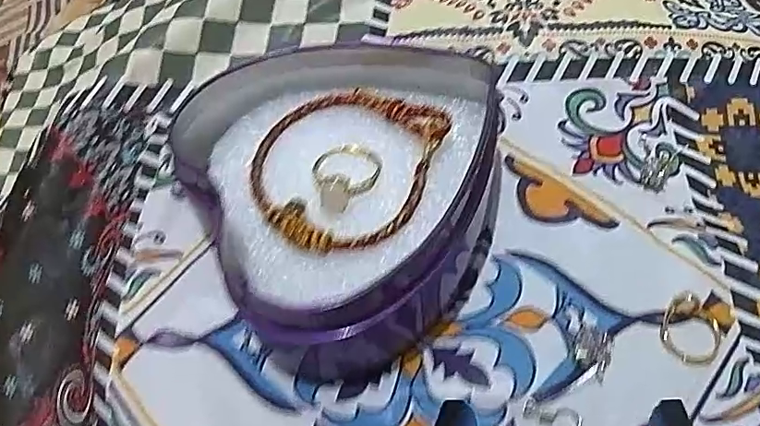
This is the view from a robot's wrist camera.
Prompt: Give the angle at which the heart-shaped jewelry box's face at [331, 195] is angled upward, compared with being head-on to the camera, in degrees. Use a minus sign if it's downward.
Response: 43

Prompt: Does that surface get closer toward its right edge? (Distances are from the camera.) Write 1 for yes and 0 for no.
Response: 1

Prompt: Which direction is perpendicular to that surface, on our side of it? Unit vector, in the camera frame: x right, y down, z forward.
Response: [-0.12, -0.64, -0.76]

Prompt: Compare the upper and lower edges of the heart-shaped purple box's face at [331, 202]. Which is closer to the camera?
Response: The lower edge.

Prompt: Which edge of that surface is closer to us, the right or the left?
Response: The right edge.

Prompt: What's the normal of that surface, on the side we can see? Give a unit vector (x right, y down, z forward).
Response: [-0.13, -0.65, -0.75]

